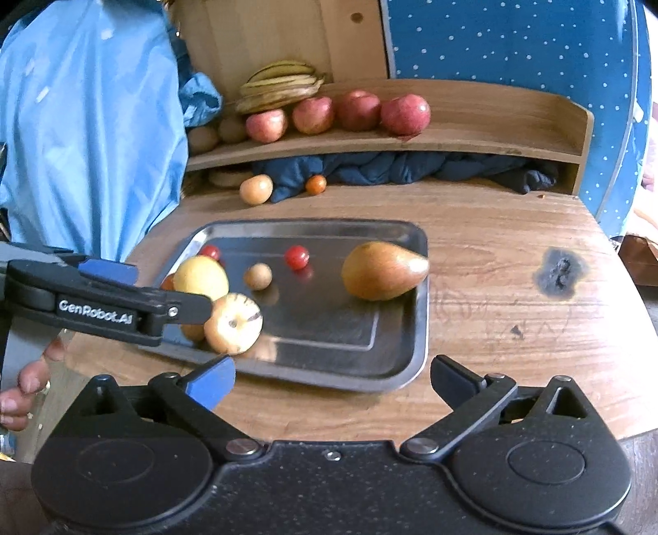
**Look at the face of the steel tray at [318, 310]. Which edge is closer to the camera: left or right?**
right

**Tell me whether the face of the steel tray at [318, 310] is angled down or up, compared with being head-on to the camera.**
up

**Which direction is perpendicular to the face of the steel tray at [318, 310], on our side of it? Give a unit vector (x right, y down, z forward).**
[-0.17, -0.71, -0.69]

